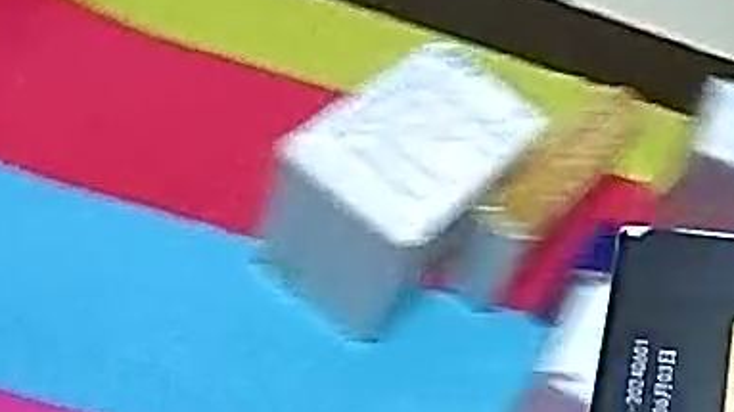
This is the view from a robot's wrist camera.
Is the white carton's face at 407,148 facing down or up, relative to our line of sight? up
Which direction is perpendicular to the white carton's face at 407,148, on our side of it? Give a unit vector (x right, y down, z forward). (0.28, -0.63, -0.73)
